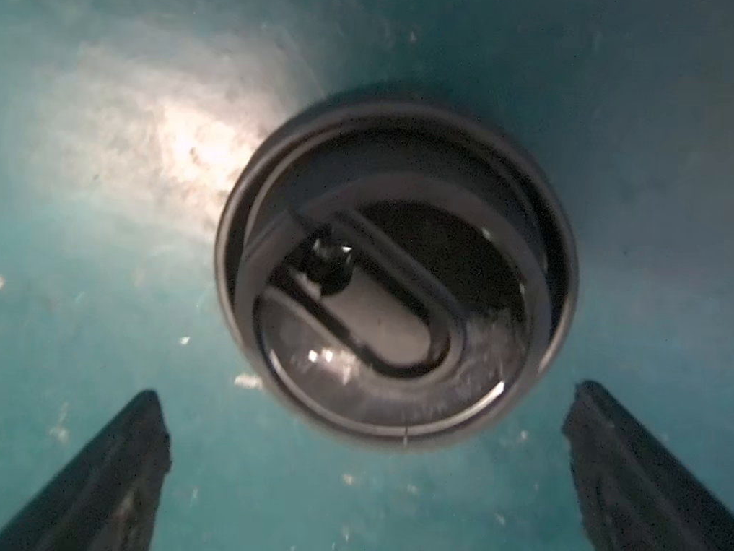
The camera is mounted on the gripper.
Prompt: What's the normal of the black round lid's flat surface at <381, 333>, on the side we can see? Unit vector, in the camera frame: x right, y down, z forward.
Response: [0.03, 0.49, -0.87]

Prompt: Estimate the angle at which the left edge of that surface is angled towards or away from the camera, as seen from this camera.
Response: 4 degrees towards

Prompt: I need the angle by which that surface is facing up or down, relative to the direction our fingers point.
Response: 10 degrees up

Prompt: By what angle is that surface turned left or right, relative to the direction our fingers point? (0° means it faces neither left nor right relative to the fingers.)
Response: 0 degrees

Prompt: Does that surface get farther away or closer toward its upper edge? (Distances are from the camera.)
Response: Closer

